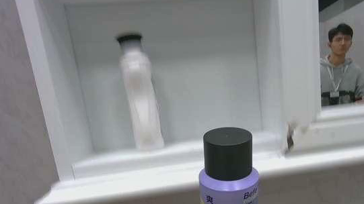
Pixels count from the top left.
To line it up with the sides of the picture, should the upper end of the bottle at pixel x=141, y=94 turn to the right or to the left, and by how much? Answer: turn it 10° to the right
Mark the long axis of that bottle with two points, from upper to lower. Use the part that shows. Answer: x=130, y=33 and x=151, y=149
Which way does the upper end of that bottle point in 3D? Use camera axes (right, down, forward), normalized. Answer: (-0.14, -0.99, -0.01)
